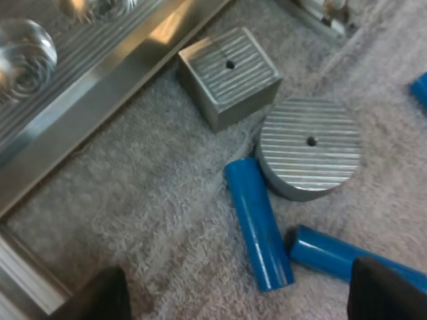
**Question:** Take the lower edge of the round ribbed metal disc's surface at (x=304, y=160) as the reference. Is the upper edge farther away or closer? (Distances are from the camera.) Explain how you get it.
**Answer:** Normal (right, down, forward): x=0.00, y=-0.31, z=-0.95
Result: Farther away

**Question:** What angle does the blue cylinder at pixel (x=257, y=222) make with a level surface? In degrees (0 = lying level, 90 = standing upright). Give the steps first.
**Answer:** Ends: lower (x=278, y=288); upper (x=238, y=160)
Axis, upper to lower (right, down, forward): x=0.27, y=0.91, z=-0.32
Up: x=0.02, y=-0.32, z=-0.95
Result: 1 deg

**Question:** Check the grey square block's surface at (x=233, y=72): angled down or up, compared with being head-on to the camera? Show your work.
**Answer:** Normal (right, down, forward): x=0.01, y=-0.32, z=-0.95
Result: Up

